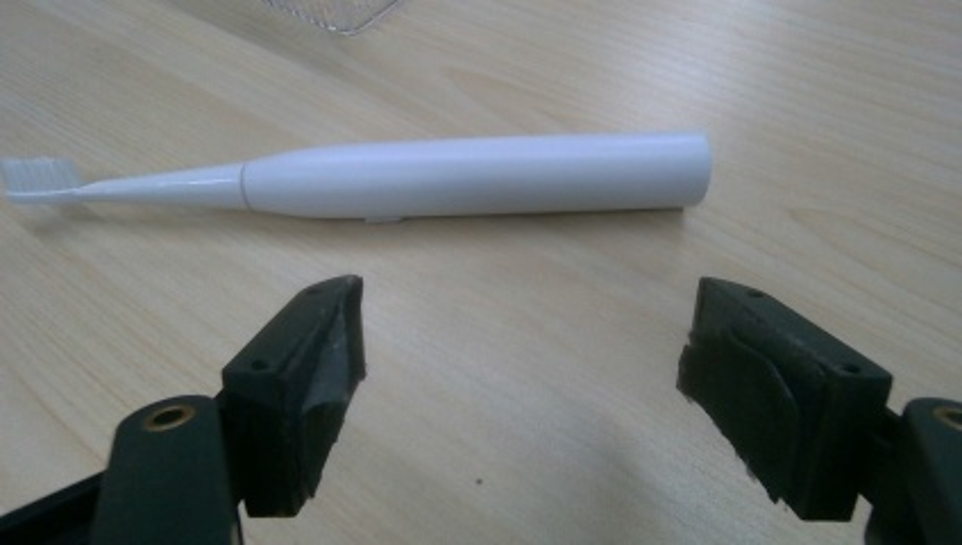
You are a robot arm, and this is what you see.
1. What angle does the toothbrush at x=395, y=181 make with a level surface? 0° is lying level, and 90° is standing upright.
2°
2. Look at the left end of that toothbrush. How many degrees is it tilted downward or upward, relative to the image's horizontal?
2° downward
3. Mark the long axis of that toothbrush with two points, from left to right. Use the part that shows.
x=4, y=195 and x=711, y=170
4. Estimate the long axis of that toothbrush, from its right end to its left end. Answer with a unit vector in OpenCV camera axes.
[-1.00, 0.03, 0.04]
